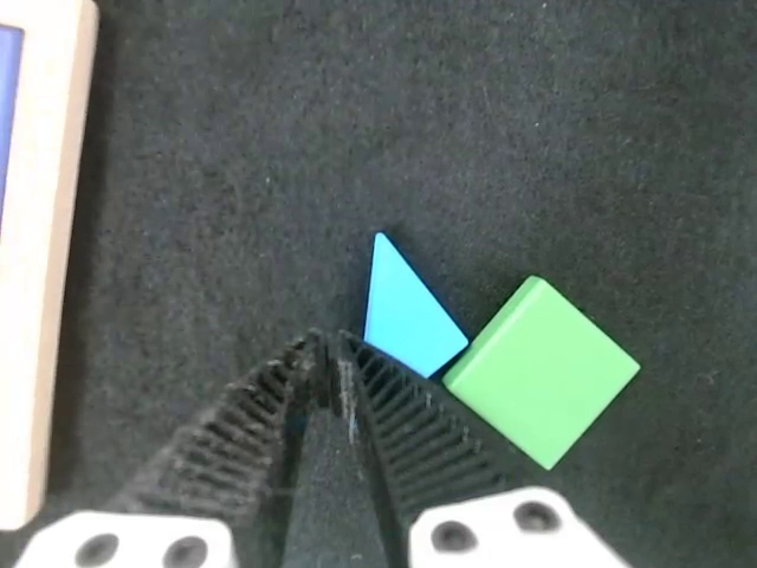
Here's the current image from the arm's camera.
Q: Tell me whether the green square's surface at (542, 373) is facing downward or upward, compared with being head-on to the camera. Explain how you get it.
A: Normal (right, down, forward): x=0.07, y=0.13, z=-0.99
Result: Down
